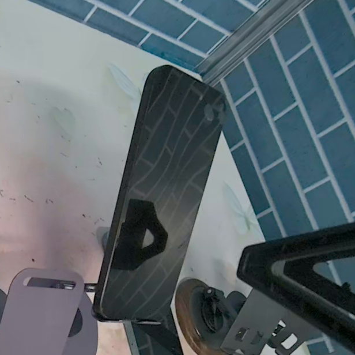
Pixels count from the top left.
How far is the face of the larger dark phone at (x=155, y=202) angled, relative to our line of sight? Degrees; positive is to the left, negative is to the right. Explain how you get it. Normal (right, down, forward): (0.78, 0.06, -0.62)
Result: -49
